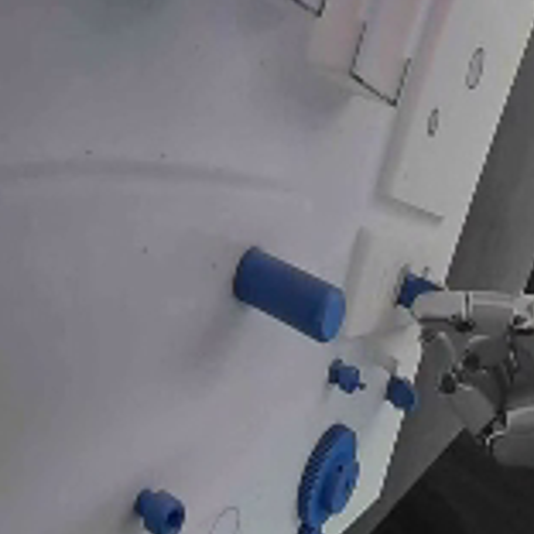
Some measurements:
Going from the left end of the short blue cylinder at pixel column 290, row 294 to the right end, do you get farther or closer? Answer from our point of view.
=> Closer.
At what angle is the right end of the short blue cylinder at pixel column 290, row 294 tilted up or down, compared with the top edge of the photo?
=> Down by 27 deg.
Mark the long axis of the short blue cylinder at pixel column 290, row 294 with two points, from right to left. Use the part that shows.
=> column 341, row 322 and column 237, row 268
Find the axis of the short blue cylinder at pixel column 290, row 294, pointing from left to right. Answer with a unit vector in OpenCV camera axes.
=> x=0.76, y=0.30, z=-0.58
